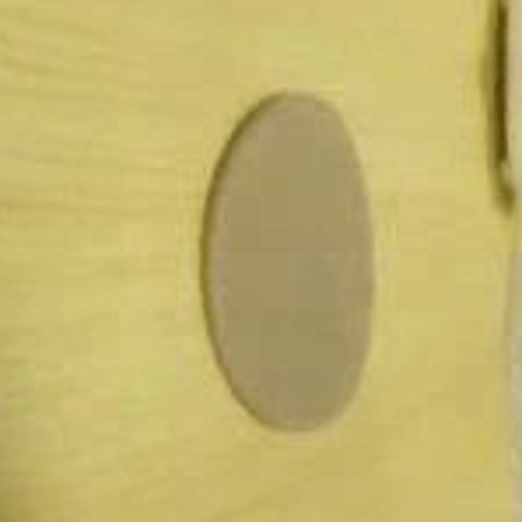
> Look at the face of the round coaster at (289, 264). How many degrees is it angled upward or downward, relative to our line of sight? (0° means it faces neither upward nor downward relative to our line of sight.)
2 degrees down
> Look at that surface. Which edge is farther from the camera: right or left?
right
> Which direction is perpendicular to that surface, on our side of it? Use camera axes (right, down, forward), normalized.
(0.89, 0.01, -0.46)
